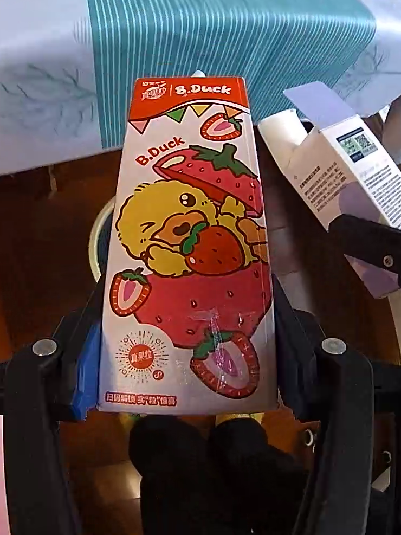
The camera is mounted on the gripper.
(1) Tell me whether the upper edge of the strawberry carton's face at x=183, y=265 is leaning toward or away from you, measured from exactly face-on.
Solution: away
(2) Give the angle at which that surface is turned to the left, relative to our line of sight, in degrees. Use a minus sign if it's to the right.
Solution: 2
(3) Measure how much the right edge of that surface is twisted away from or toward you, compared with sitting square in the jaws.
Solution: 3 degrees toward
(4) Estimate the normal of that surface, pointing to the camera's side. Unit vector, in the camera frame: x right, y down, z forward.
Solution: x=0.01, y=-0.33, z=-0.94
